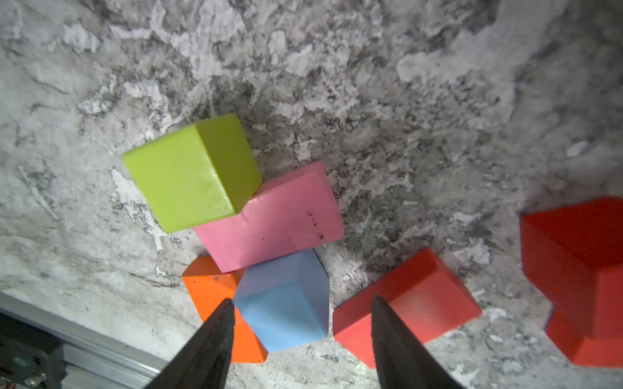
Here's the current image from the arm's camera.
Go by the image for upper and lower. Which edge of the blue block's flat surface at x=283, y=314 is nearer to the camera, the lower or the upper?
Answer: upper
